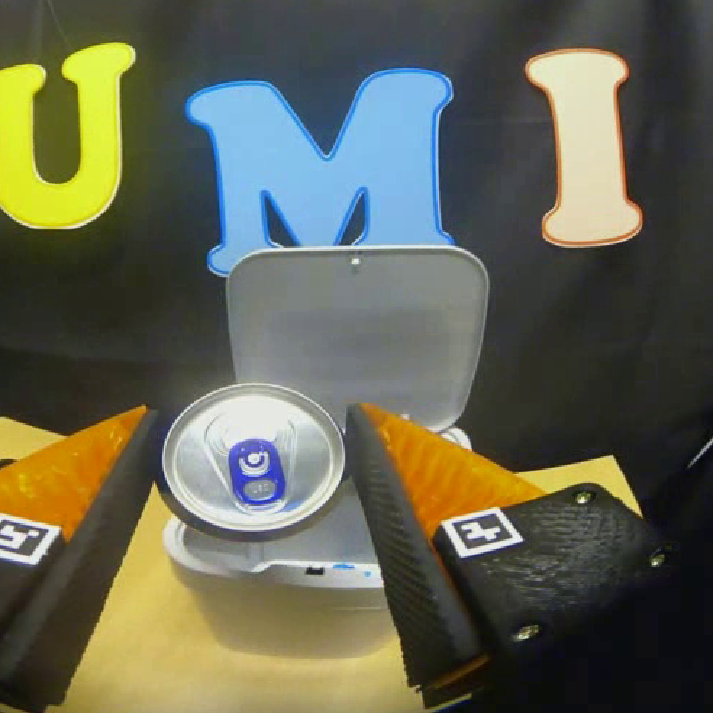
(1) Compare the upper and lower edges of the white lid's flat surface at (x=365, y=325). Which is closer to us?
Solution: upper
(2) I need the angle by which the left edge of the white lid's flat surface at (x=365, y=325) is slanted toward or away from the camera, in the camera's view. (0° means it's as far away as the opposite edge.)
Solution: 2° toward
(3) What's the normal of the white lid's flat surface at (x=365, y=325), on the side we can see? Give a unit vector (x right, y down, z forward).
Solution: x=0.00, y=0.52, z=-0.86
